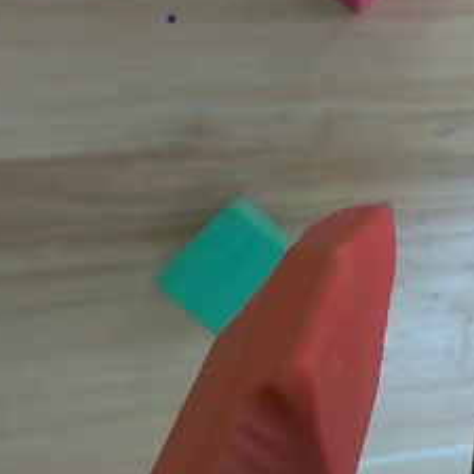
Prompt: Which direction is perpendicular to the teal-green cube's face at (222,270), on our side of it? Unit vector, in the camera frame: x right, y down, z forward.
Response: (-0.11, 0.03, -0.99)

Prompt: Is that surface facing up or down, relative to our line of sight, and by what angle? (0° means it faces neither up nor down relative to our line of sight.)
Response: 4° down

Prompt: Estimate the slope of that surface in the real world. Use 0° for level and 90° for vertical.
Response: 5°

